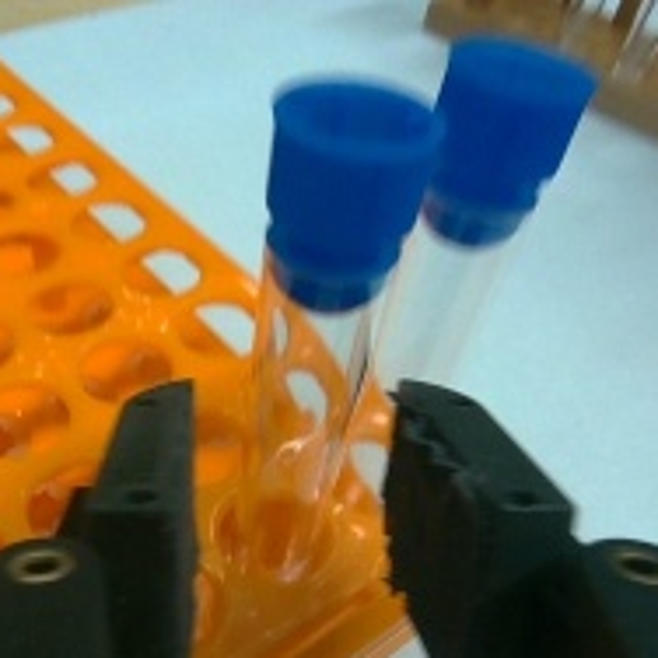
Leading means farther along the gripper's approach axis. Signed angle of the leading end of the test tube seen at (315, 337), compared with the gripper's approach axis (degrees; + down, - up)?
55
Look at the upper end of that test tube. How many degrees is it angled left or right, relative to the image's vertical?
Right by 11 deg.
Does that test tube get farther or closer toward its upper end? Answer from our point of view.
Closer.
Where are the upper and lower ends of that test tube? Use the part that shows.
(362, 82) and (271, 573)
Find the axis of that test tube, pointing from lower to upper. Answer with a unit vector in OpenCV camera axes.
[0.14, -0.70, -0.70]
